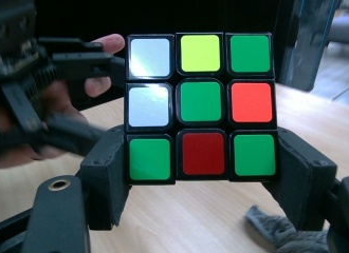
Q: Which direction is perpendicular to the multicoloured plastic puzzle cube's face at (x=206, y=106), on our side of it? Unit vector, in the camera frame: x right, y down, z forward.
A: [-0.05, -0.11, -0.99]
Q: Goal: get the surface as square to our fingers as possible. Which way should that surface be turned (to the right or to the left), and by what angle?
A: Turn it right by 2°
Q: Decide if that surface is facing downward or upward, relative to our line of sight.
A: Up
